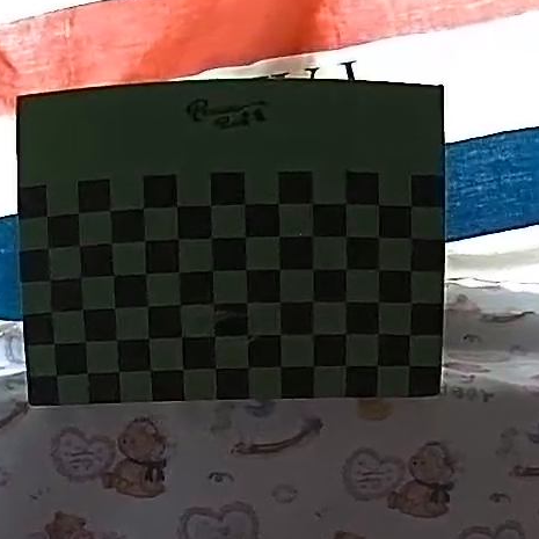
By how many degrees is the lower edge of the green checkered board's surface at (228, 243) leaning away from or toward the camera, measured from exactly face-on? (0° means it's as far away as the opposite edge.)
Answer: 1° away from the camera
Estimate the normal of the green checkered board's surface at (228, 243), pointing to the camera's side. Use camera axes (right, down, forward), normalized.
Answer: [0.04, 0.05, -1.00]
